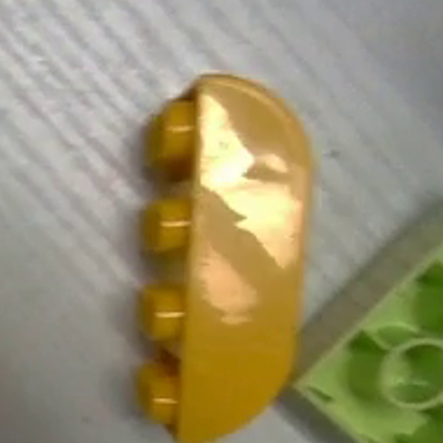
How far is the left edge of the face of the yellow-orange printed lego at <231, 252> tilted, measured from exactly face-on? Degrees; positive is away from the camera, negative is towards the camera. -14
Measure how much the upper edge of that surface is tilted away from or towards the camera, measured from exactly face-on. 1 deg towards
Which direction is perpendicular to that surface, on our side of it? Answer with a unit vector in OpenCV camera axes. x=0.23, y=-0.01, z=-0.97
